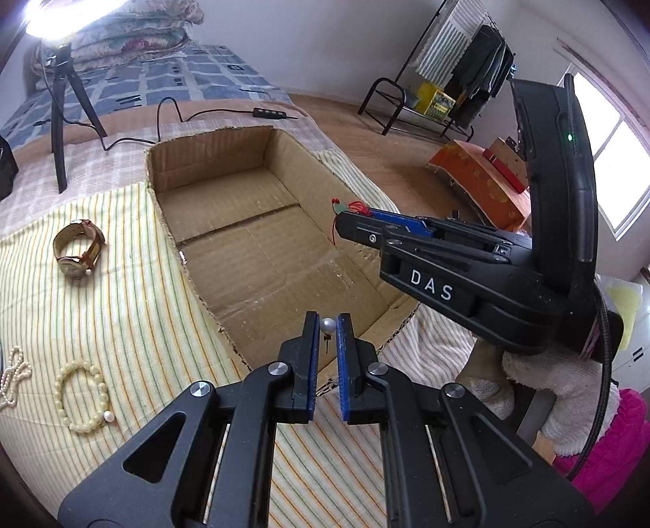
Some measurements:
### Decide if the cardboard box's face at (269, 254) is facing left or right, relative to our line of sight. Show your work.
Normal (right, down, forward): (0.35, -0.54, -0.76)
Result: right

